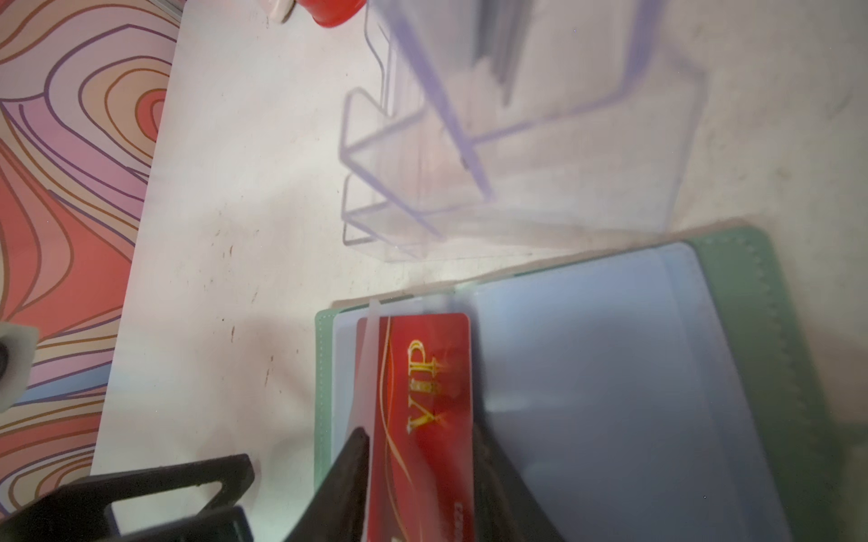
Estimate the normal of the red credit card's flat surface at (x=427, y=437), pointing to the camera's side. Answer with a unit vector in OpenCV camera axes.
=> x=-0.26, y=-0.31, z=-0.91
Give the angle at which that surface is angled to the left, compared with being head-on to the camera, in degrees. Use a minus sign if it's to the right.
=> 17
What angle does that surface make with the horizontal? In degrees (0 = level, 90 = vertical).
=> 18 degrees
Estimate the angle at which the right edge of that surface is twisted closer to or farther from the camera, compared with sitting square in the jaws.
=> closer to the camera by 19 degrees
